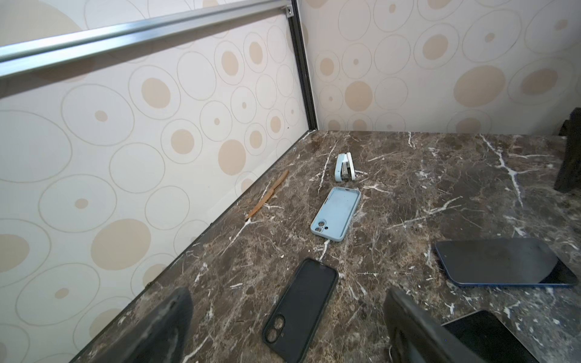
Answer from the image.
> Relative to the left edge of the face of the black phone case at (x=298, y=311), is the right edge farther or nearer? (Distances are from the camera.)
Nearer.
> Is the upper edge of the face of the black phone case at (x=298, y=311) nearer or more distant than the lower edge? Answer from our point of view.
More distant.
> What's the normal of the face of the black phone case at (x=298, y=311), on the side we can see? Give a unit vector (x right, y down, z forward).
[-0.25, -0.79, -0.56]
